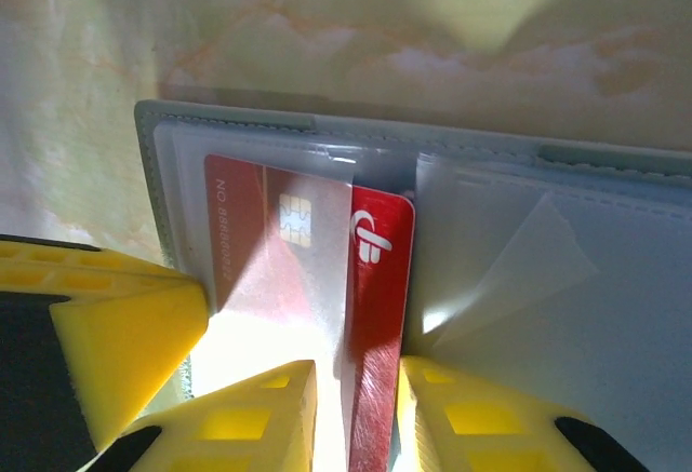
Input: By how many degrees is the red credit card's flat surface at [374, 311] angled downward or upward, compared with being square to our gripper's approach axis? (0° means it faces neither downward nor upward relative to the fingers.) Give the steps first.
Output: Normal (right, down, forward): (-0.57, 0.31, -0.76)
Fingers: (0.01, -0.47, 0.88)
Result: 7° up
